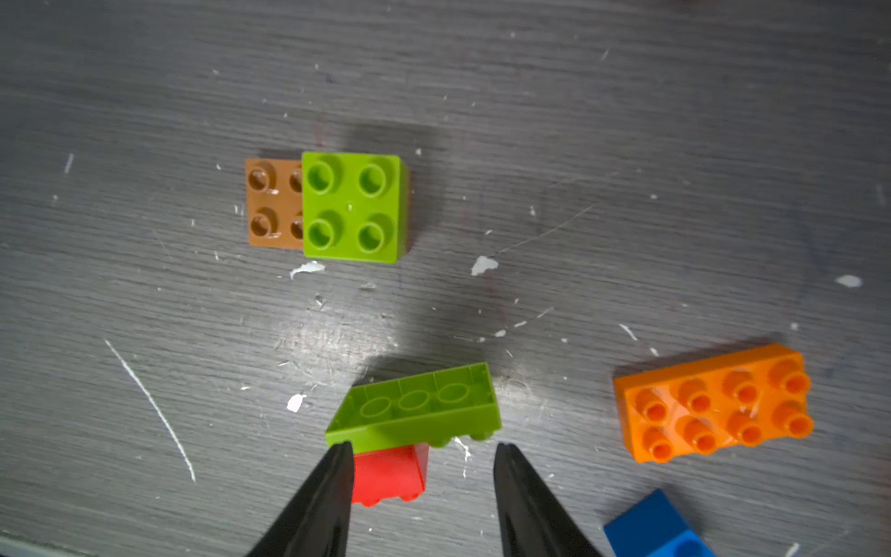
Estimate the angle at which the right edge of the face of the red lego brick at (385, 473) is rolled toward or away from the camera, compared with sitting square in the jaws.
0°
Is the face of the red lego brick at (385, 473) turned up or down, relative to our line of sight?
down
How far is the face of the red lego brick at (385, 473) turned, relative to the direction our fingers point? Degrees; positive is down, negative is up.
-15
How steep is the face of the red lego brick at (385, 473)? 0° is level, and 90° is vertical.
5°
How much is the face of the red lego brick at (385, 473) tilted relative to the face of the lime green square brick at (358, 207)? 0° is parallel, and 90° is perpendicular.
3°
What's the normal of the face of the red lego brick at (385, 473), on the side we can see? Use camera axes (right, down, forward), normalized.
x=0.03, y=0.19, z=-0.98
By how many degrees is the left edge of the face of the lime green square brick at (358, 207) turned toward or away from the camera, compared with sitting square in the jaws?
away by 3°
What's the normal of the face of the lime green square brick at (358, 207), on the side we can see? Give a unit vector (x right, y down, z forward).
x=-0.02, y=0.20, z=-0.98
